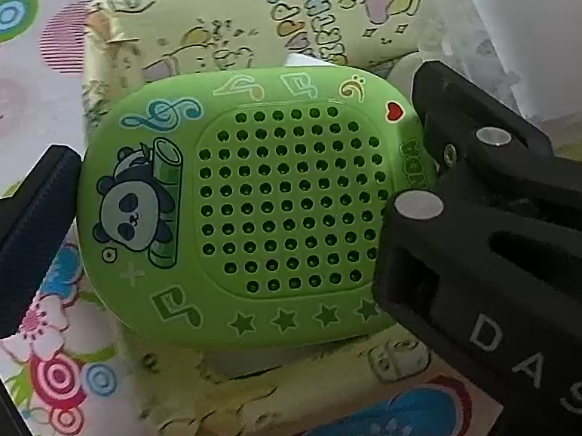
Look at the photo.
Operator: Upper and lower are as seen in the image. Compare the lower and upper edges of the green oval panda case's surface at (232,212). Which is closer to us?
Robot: Lower
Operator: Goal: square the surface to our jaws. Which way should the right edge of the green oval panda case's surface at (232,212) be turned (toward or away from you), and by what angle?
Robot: Turn it 2° toward me
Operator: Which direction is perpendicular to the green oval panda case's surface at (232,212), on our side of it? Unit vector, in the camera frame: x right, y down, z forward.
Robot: (0.11, -0.14, -0.98)
